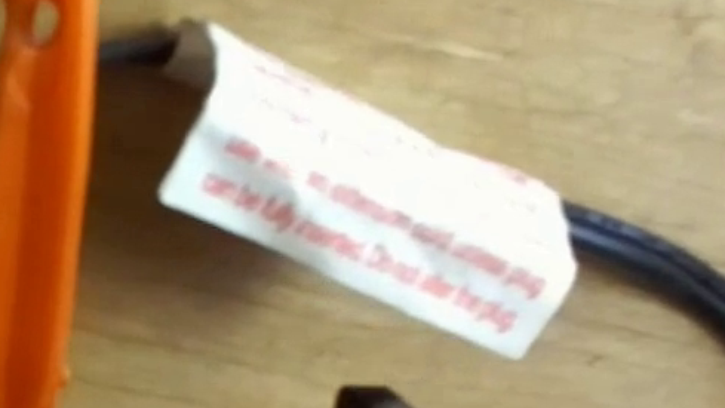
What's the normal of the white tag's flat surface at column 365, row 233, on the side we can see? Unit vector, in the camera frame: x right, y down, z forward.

x=0.50, y=0.26, z=-0.83

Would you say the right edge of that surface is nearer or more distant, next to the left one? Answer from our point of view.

More distant

